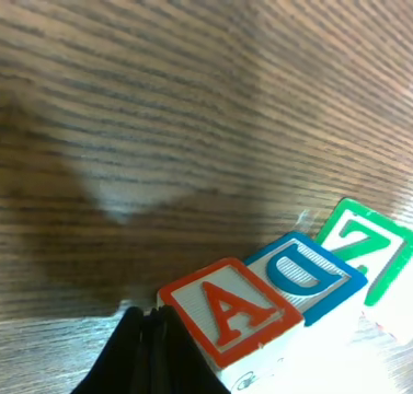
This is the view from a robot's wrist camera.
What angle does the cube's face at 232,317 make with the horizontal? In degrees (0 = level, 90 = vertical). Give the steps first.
Normal (right, down, forward): x=0.10, y=-0.80, z=-0.59
Up: x=0.60, y=0.45, z=-0.66
Result: 85°
